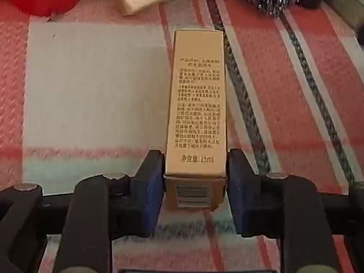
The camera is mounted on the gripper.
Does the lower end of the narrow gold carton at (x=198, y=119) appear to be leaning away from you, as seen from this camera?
No
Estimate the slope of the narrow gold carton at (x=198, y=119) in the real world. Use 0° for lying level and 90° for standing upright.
0°
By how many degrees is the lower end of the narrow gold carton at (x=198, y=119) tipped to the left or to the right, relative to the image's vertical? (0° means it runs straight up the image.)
3° left
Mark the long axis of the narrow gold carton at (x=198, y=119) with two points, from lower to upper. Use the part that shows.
(x=194, y=210) and (x=202, y=28)
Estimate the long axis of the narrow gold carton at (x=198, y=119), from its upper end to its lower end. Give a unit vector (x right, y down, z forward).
[-0.06, 0.88, -0.48]
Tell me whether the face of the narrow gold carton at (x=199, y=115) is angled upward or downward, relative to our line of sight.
Up
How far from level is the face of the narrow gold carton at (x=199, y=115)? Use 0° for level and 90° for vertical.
14°
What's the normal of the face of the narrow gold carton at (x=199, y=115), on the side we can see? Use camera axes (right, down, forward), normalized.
[-0.02, -0.50, -0.87]
